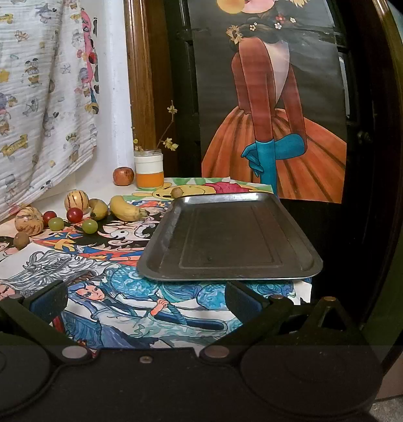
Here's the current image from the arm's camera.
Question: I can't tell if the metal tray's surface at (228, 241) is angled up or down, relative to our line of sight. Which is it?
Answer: Up

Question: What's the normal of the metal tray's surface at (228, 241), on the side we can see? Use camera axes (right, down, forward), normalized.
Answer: x=-0.04, y=-0.95, z=-0.32

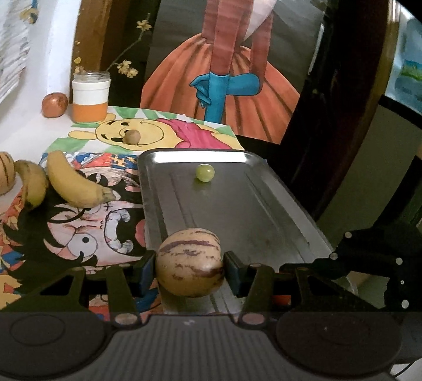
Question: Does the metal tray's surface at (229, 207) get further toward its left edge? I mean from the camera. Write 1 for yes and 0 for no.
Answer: 0

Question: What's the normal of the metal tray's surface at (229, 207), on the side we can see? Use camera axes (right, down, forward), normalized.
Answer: x=0.22, y=-0.78, z=-0.59

